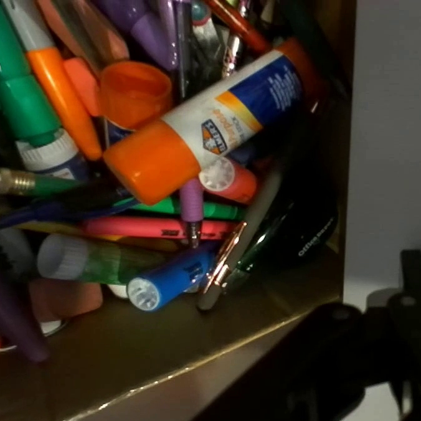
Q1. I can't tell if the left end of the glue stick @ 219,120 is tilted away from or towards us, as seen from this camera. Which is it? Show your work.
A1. Ends: left 123,184; right 309,60
Axis, right to left (right, down, forward): (-0.76, 0.62, -0.18)
Result: towards

